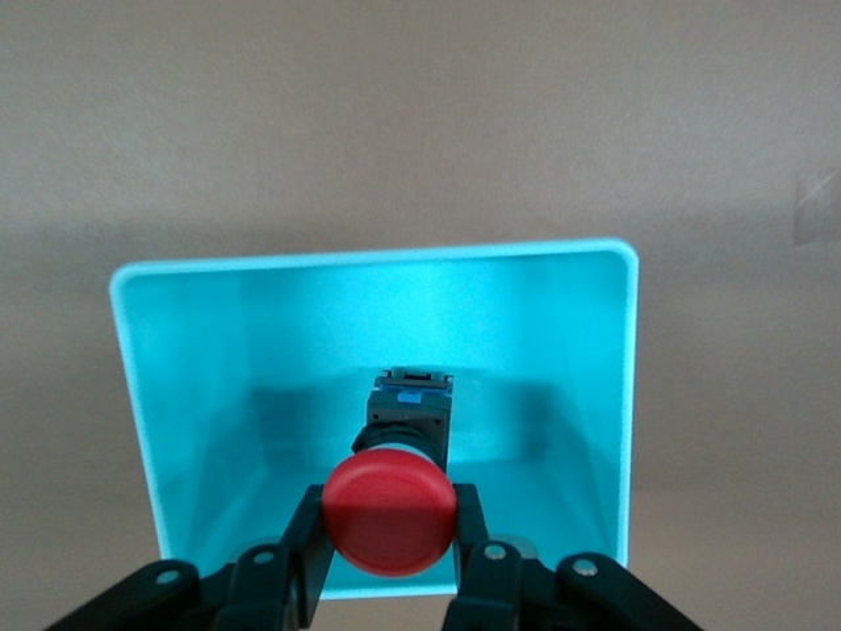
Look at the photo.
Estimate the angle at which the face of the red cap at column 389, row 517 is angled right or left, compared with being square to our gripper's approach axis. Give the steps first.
Normal (right, down, forward): x=-0.02, y=0.10, z=-0.99
Fingers: x=0.01, y=-0.08, z=1.00
Result: 0°
